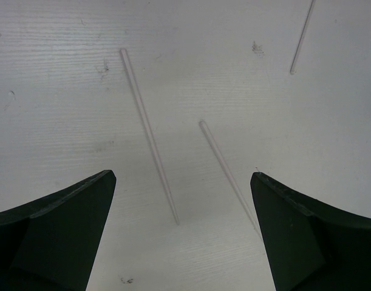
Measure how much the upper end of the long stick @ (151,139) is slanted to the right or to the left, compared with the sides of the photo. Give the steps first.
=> Ends: upper (122,48); lower (178,224)
Result: Left by 18°.
